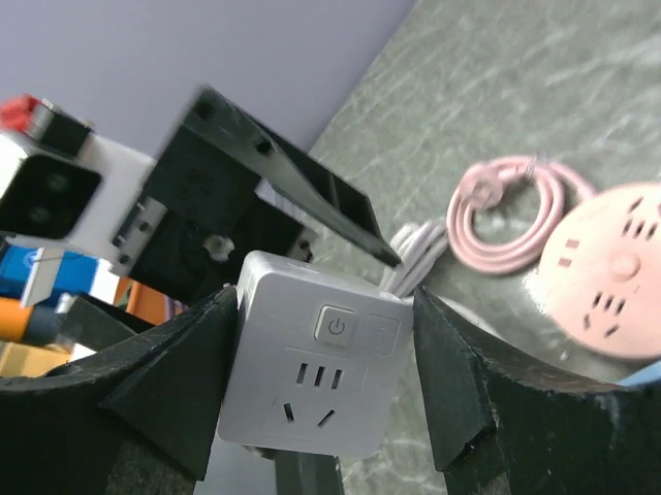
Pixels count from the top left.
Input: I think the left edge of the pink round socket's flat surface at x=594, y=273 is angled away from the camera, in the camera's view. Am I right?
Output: yes
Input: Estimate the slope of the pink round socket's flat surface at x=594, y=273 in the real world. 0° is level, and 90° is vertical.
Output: 0 degrees
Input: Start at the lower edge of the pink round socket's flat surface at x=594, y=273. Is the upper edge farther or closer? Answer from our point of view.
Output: farther
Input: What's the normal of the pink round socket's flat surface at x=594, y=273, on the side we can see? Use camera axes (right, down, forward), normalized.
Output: [-0.81, -0.29, -0.50]
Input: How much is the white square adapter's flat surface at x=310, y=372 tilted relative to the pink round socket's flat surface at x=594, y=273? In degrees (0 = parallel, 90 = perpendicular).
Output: 69 degrees
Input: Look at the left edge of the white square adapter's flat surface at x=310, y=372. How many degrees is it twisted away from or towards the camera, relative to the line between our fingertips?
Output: 11 degrees towards the camera
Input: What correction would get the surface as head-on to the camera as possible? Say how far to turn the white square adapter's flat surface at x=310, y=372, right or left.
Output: turn it 7 degrees left
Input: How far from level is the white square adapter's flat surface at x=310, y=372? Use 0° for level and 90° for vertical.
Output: 69 degrees
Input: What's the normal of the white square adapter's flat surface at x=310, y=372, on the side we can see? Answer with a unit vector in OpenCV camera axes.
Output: [0.17, 0.01, -0.99]
